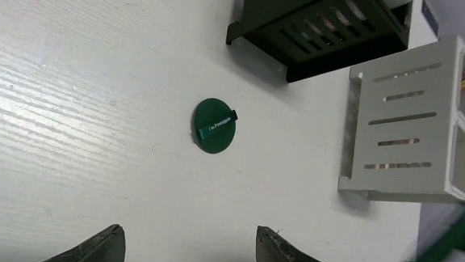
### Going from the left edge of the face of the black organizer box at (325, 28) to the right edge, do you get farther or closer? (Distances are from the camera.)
Closer

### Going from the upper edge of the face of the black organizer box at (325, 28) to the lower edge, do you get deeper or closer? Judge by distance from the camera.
Deeper

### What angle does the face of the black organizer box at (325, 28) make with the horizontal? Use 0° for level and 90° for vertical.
85°

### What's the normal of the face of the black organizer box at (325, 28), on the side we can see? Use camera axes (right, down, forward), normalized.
(-0.21, 0.95, -0.23)

